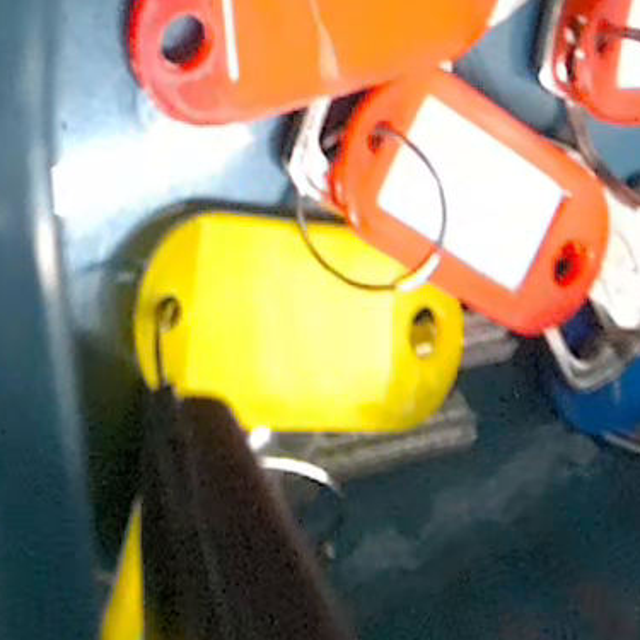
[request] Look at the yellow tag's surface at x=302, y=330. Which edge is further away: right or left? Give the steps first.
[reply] Normal (right, down, forward): (0.55, 0.35, -0.76)
Result: Right.
